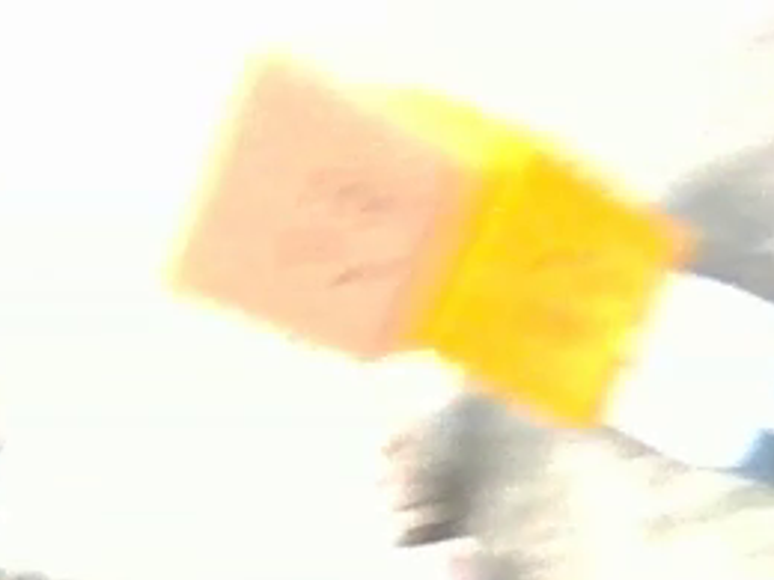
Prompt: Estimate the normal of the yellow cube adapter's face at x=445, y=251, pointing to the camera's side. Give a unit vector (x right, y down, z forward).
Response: (0.42, 0.25, -0.87)

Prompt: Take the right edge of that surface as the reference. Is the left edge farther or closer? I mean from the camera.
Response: closer

